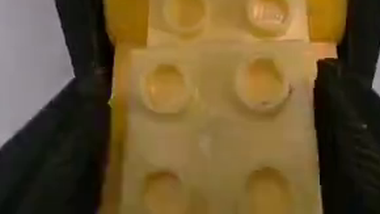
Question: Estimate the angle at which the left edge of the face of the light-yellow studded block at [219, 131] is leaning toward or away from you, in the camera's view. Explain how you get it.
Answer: Normal (right, down, forward): [-0.05, -0.05, -1.00]
Result: 0 degrees.

